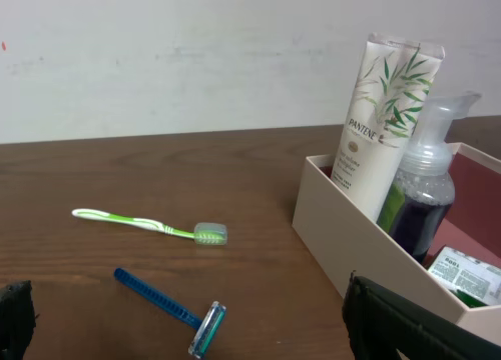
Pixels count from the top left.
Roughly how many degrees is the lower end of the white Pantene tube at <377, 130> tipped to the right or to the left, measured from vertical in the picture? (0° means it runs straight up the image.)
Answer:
Left by 19°.
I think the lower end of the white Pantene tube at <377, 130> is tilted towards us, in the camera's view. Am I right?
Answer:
Nope.
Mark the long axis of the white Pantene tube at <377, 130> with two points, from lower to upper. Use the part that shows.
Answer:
<349, 213> and <409, 36>
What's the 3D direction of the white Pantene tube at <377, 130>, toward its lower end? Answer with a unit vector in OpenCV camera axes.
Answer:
[-0.16, 0.90, 0.40]
